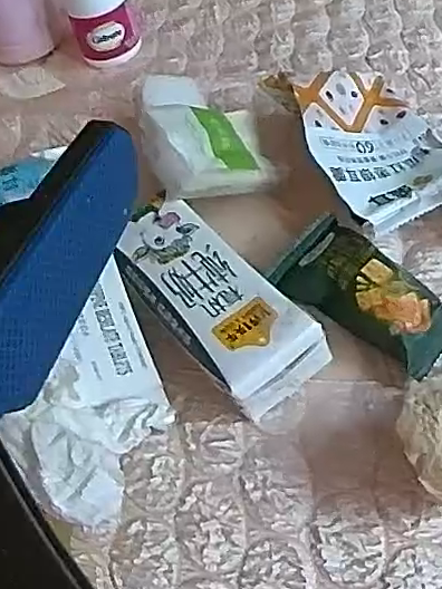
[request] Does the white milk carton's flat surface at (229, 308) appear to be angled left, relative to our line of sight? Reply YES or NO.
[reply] YES
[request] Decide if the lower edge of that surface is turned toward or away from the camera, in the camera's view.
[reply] toward
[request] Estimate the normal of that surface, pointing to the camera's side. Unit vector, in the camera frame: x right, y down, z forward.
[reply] x=-0.25, y=-0.53, z=-0.81
